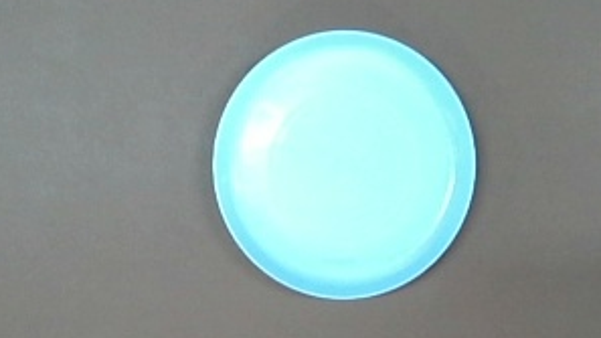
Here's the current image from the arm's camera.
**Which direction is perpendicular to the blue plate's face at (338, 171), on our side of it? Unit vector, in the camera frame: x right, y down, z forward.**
(-0.07, 0.00, -1.00)

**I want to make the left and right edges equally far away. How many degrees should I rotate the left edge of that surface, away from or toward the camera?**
Turn it toward the camera by 1°.

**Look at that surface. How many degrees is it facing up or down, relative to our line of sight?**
0°.

